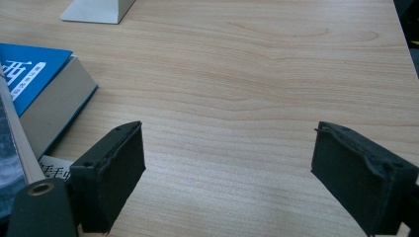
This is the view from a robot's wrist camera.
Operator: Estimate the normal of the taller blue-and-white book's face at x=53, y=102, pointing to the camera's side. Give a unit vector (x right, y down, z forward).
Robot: x=0.97, y=0.19, z=-0.14
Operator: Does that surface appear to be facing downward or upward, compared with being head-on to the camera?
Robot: Downward.
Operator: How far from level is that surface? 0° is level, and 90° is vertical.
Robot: 86°.
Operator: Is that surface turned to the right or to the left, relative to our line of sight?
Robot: To the right.
